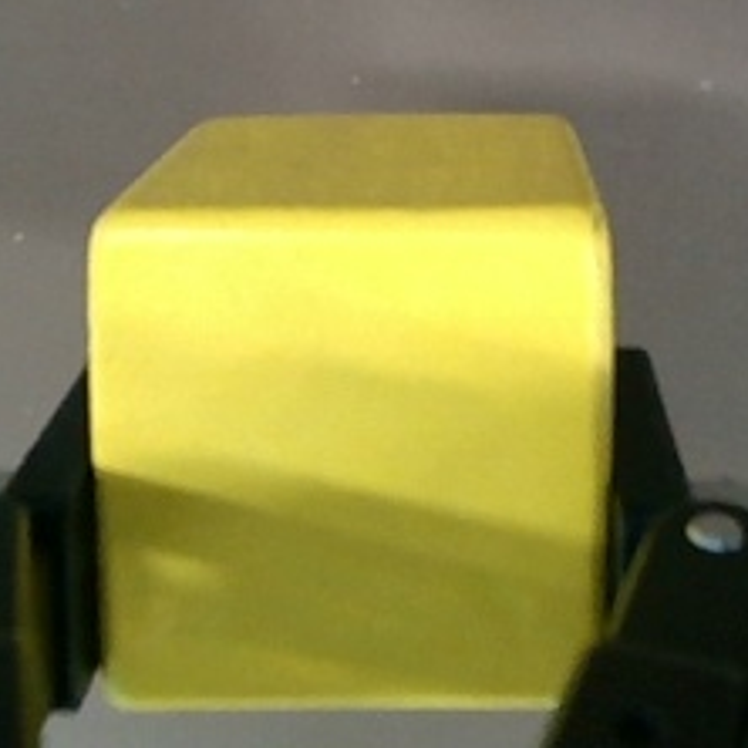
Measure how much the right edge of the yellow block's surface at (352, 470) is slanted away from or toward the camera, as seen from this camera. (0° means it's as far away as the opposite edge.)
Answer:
toward the camera by 1 deg
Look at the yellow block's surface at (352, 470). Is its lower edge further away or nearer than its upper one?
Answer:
further away
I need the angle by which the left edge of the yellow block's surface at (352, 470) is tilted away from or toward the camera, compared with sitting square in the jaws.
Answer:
toward the camera by 3 deg
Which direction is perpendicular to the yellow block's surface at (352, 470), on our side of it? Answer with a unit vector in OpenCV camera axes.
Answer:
[-0.01, 0.35, -0.94]
